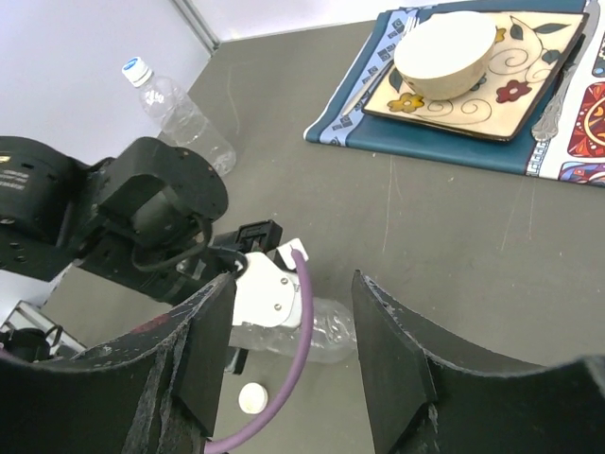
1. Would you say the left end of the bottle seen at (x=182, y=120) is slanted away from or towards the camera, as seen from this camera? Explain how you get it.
Ends: left (x=125, y=64); right (x=232, y=168)
Axis, right to left (right, down, forward): x=-0.50, y=-0.51, z=-0.71
Result: Towards
